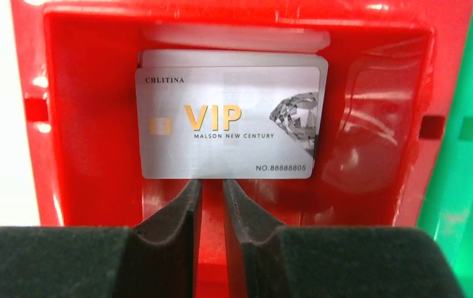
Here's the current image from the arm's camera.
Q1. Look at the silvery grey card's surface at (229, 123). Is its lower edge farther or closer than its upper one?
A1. Farther.

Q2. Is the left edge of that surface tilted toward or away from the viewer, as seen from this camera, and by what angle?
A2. Toward by 2°.

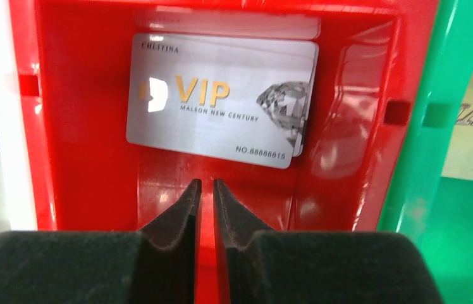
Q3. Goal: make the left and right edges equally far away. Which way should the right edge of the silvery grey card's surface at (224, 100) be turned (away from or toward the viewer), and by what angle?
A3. Turn it away from the viewer by 4°.

